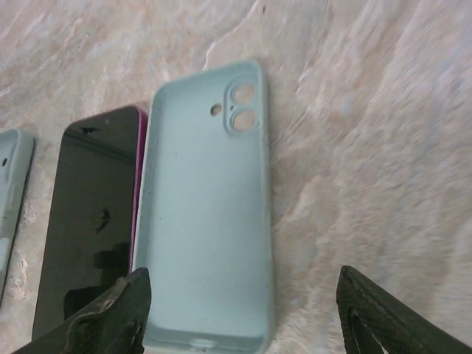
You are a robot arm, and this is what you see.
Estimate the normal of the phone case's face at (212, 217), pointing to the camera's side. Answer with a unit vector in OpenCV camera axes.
[-0.37, -0.28, -0.89]
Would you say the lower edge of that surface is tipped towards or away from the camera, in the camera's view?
Towards.
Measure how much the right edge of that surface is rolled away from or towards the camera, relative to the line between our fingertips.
20 deg towards.
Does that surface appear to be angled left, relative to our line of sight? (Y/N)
Y
